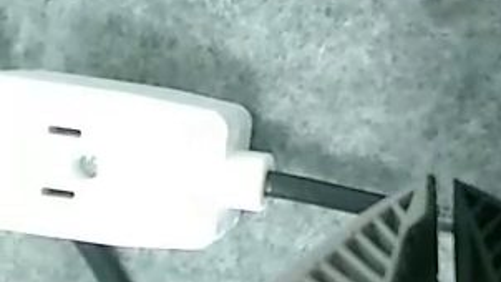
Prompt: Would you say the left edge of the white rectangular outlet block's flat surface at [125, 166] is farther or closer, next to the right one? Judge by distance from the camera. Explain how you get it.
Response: Normal (right, down, forward): (-0.38, 0.25, -0.89)
Result: farther

